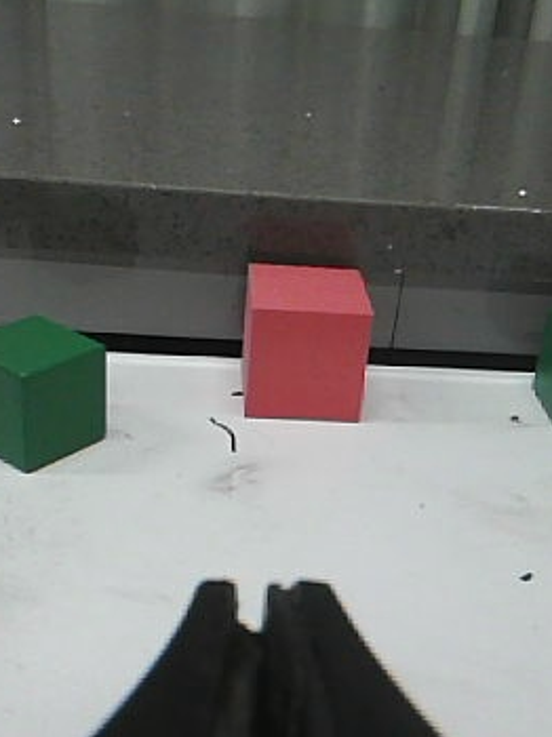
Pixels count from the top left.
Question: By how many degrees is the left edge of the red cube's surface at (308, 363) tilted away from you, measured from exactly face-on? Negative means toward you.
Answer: -4

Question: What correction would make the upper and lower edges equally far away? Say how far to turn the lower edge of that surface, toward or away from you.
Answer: turn it 26° toward me

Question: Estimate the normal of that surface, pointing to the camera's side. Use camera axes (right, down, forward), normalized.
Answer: [0.04, 0.45, -0.89]

